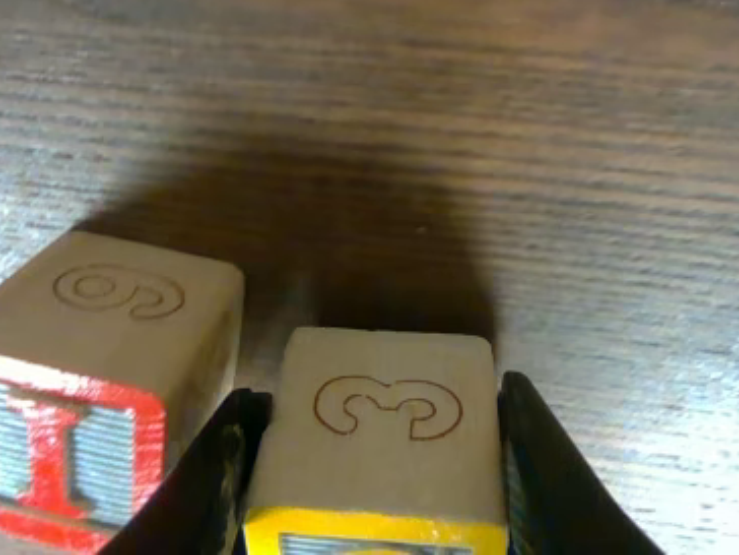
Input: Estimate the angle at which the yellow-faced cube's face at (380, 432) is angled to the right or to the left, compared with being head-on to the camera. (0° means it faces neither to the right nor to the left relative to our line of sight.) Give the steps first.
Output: Normal (right, down, forward): (0.00, -0.75, -0.66)
Result: 1° right.
